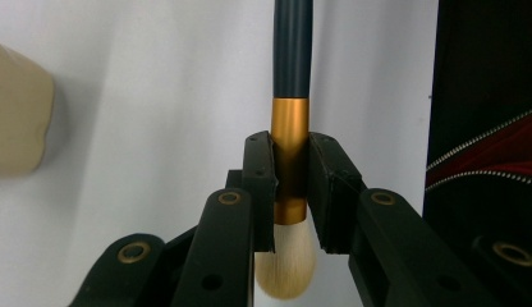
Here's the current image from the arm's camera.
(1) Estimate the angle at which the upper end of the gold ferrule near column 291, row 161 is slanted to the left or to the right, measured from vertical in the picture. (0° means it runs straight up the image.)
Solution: 1 degree left.
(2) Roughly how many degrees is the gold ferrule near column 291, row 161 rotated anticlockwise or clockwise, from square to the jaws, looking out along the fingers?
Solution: 2 degrees anticlockwise.
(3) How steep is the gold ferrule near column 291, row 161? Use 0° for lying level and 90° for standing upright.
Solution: 18 degrees.
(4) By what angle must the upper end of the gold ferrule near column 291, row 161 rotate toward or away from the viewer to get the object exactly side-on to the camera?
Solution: Turn it 17 degrees away from the viewer.
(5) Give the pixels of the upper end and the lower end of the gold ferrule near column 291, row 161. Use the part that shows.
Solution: column 290, row 98 and column 292, row 224
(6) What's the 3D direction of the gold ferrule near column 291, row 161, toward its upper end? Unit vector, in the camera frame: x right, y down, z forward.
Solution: [-0.04, -0.97, -0.25]
